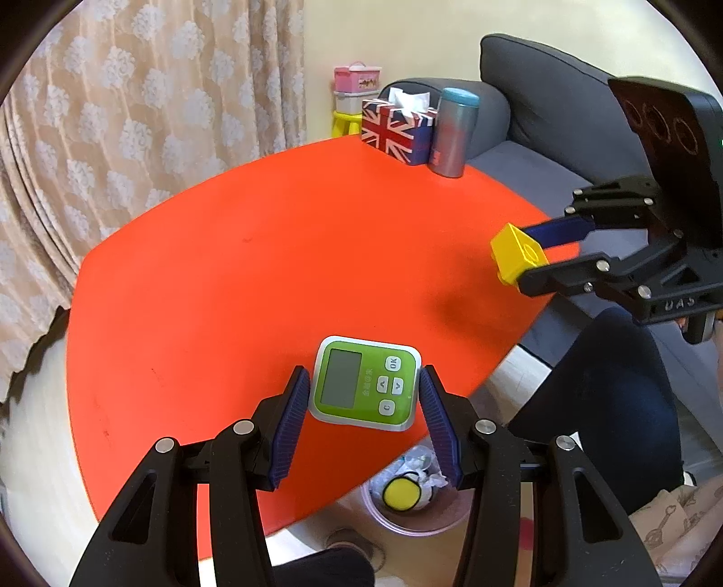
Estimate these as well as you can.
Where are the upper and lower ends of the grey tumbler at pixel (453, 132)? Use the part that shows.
(460, 89) and (445, 176)
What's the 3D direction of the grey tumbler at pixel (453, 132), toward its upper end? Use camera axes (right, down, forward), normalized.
(0.00, -0.64, -0.77)
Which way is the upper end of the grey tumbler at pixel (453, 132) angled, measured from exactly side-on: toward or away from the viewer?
toward
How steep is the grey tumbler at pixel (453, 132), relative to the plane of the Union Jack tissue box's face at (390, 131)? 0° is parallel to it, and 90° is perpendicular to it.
0 deg
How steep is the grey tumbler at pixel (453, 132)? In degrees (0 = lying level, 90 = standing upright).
88 deg
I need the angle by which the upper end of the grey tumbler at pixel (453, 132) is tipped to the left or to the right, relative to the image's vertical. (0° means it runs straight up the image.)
9 deg right
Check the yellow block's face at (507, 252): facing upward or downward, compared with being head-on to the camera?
up
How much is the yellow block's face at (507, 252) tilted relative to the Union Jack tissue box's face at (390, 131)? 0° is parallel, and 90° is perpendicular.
46 deg
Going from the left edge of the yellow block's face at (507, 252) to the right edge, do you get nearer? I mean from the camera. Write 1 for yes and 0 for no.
1
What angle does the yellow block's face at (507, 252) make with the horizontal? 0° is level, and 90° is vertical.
59 deg
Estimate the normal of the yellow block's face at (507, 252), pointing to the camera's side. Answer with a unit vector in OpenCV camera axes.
(-0.85, -0.35, -0.40)
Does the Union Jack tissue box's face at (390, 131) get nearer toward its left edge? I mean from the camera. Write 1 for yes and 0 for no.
0
